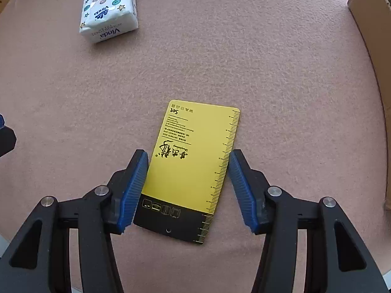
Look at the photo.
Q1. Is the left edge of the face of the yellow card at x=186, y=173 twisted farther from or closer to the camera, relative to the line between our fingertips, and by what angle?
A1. 4° farther from the camera.

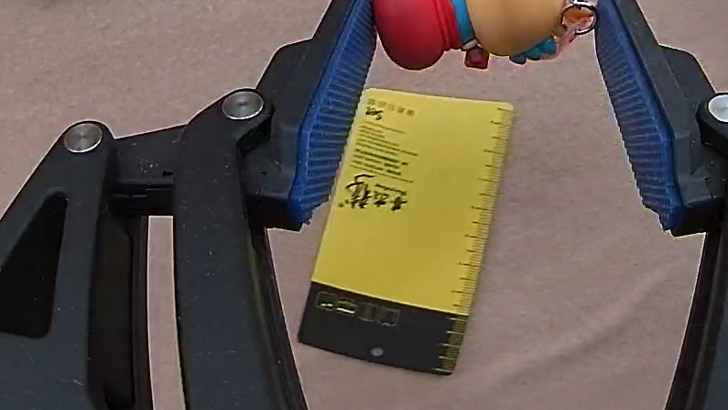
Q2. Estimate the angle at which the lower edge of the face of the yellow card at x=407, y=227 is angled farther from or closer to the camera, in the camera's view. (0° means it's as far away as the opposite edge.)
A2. 8° farther from the camera.

